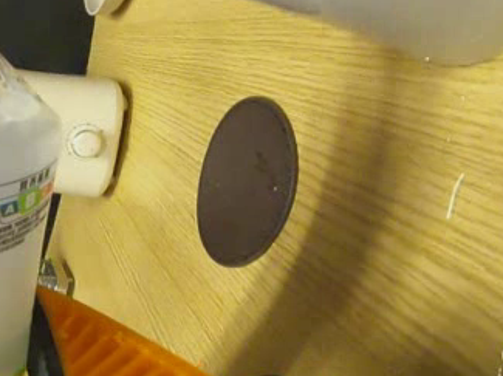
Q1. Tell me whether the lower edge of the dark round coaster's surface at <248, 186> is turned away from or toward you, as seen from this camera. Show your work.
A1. Normal (right, down, forward): [-0.82, -0.10, -0.56]
Result: Toward

